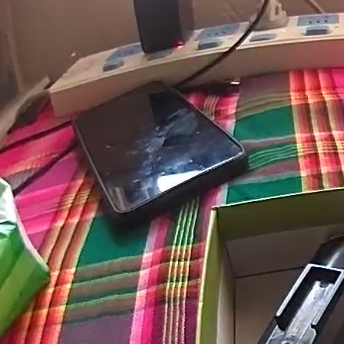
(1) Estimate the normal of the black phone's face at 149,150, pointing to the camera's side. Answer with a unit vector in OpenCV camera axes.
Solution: x=-0.27, y=-0.82, z=-0.51
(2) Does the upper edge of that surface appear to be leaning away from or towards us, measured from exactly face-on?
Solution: Away from us.
